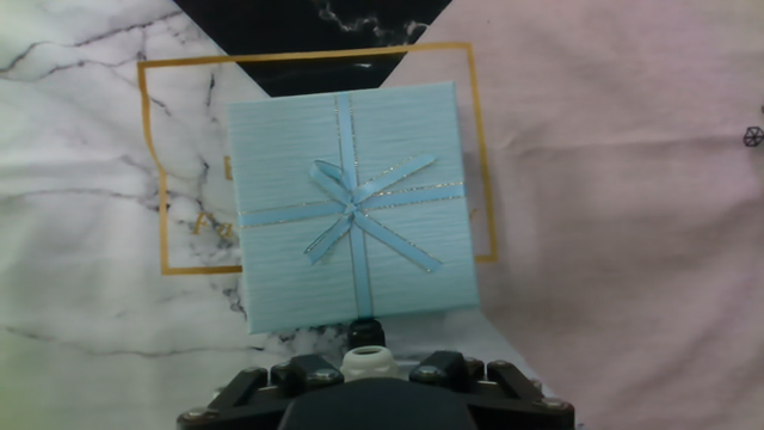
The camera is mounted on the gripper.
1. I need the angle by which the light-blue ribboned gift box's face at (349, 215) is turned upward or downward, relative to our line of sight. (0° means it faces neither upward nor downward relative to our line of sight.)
2 deg upward
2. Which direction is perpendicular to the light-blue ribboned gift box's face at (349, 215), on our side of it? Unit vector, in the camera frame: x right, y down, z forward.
[0.03, -0.03, -1.00]
